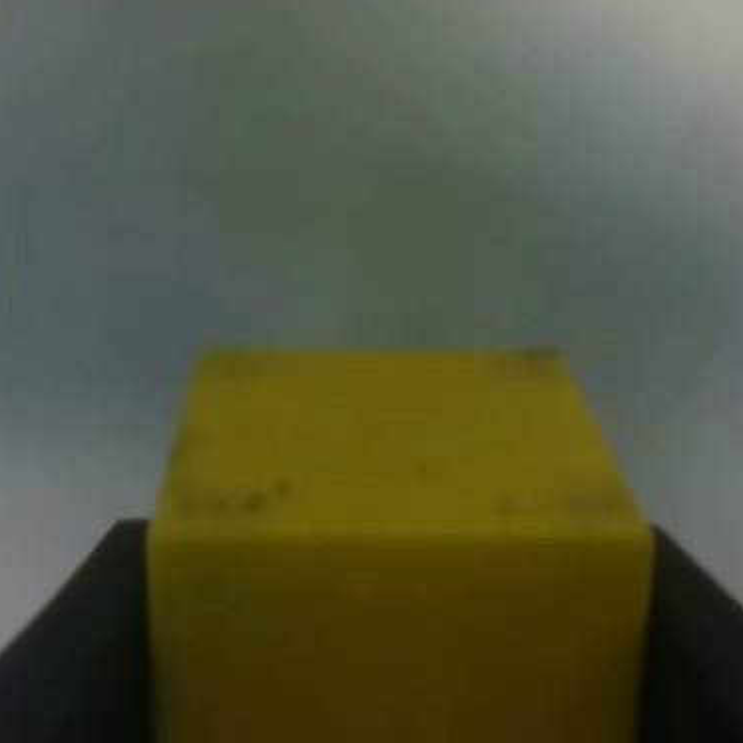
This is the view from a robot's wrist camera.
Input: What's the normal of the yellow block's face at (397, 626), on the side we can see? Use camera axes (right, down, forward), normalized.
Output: x=0.08, y=0.36, z=-0.93
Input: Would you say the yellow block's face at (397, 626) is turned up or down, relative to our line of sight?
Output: Down.
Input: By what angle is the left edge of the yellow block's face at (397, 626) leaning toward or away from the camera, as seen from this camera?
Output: 7° toward the camera.
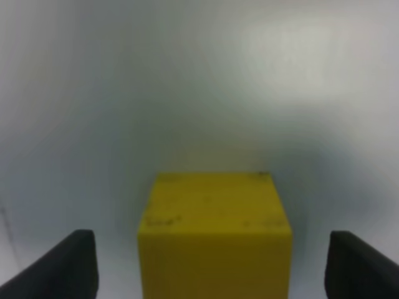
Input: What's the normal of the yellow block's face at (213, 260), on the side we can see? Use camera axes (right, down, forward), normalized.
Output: x=-0.03, y=0.32, z=-0.95
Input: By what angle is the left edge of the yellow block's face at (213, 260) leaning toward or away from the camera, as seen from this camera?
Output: 0°.
